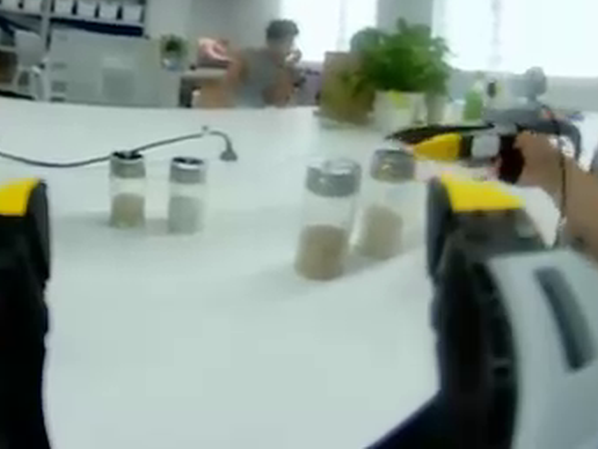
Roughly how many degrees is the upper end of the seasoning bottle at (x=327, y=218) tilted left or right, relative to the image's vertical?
8° right
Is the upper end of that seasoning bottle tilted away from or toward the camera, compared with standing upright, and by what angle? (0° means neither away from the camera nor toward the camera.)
1° toward
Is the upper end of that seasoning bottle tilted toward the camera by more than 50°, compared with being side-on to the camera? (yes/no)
no
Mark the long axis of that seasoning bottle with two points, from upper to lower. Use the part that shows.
(x=335, y=158) and (x=318, y=279)
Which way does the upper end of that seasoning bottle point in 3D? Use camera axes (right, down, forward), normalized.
[0.08, -0.89, -0.45]
